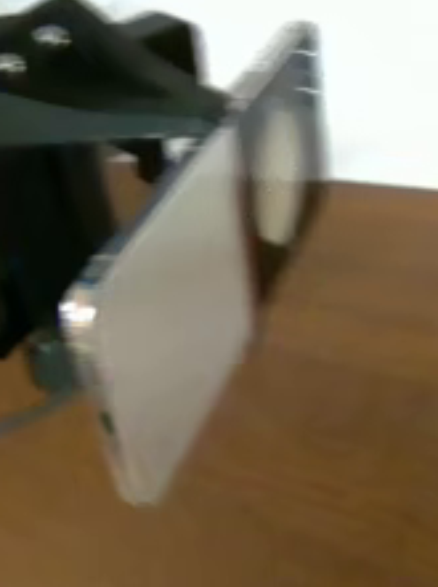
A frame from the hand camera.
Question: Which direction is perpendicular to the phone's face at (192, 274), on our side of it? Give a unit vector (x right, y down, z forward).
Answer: x=0.89, y=0.11, z=-0.43

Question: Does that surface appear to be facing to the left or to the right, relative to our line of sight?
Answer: right

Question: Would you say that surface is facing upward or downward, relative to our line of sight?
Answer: down

